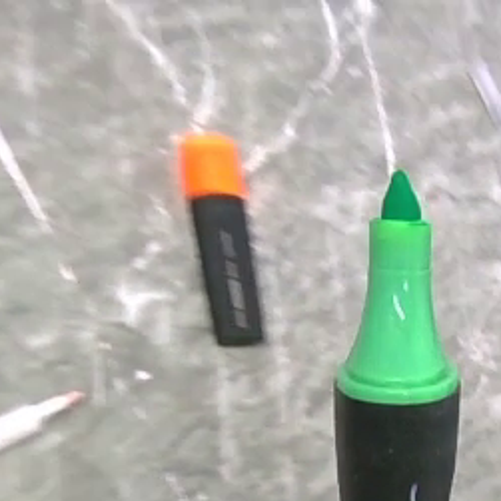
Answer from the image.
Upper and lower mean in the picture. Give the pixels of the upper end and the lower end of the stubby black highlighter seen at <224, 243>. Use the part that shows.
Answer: <205, 133> and <243, 346>
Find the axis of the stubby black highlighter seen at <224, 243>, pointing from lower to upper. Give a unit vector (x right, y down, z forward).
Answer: [-0.14, -0.89, 0.44]
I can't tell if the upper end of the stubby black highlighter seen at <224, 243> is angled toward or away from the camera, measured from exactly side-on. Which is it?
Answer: Away
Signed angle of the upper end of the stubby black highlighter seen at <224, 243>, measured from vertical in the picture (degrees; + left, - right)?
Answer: 10
